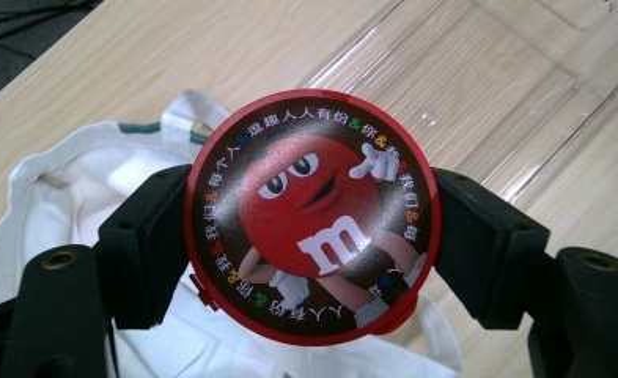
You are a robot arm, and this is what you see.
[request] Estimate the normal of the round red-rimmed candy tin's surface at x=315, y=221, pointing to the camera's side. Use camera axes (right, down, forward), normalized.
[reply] x=0.06, y=-0.09, z=-0.99
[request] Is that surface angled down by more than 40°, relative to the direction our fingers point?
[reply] No.
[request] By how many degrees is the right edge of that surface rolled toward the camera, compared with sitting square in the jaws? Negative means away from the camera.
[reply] 1
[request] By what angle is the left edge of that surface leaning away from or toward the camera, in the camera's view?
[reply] 4° toward.
